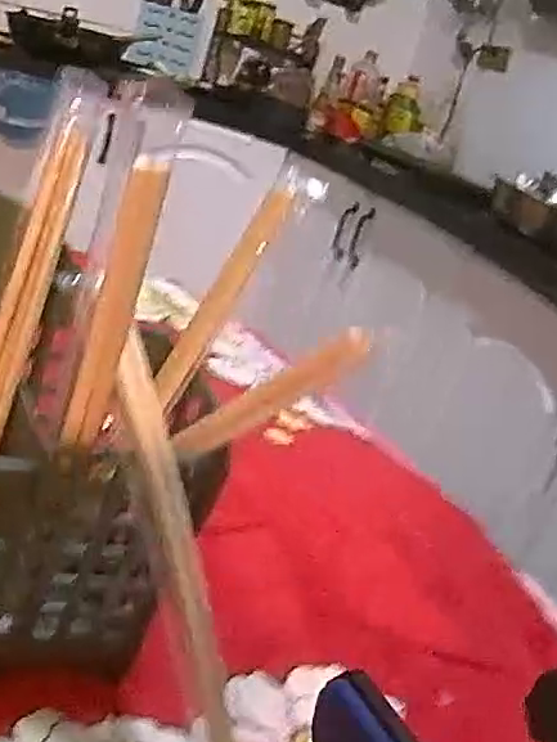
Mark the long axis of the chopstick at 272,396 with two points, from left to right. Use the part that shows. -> 174,453 and 368,337
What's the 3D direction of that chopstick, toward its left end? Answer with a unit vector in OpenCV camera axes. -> (-0.79, 0.48, 0.37)
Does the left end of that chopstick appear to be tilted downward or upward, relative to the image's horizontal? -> downward
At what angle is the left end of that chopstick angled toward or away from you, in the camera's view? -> 23° away from me
